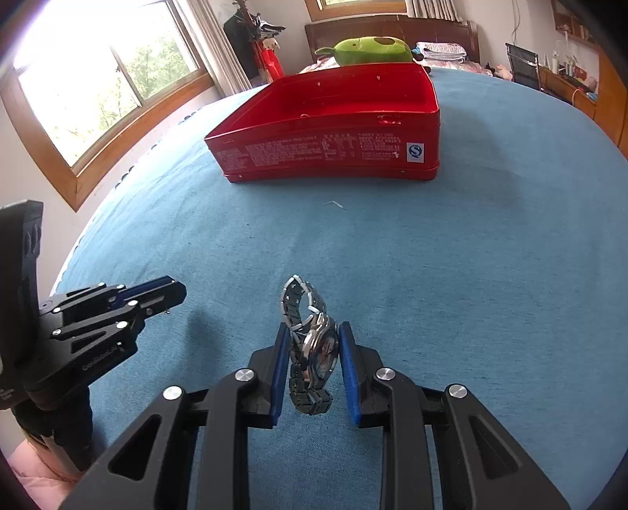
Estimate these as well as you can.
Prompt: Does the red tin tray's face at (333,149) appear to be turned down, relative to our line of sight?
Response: yep

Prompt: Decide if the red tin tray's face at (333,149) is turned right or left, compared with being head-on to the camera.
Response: left

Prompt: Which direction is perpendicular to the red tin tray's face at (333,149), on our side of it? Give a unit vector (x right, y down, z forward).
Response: [-0.30, 0.80, -0.52]

